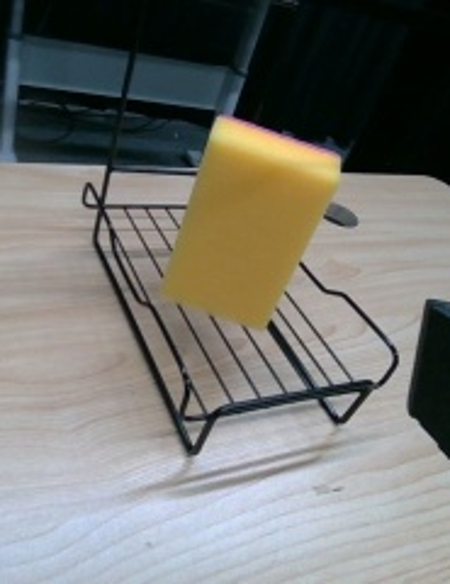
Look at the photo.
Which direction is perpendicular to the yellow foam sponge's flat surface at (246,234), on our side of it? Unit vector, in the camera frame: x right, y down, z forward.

(-0.08, 0.57, -0.82)

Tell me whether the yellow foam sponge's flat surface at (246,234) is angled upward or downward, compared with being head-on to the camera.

Down

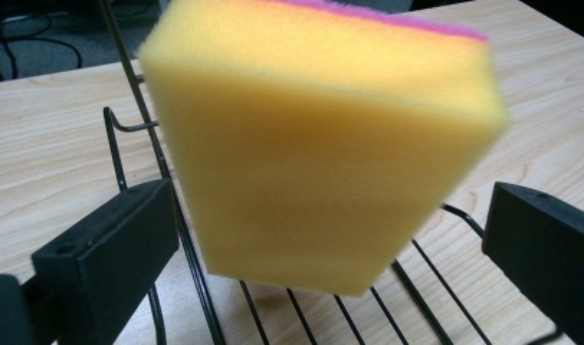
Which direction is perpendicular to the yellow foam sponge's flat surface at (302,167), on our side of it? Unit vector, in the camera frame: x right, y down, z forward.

(-0.11, 0.76, -0.64)

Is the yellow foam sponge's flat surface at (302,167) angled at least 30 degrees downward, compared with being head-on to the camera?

Yes

